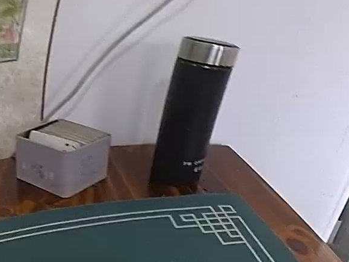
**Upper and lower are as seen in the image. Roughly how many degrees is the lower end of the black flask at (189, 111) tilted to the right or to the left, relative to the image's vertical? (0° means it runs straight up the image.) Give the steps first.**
Ends: lower (174, 186); upper (208, 38)
Result: 13 deg left

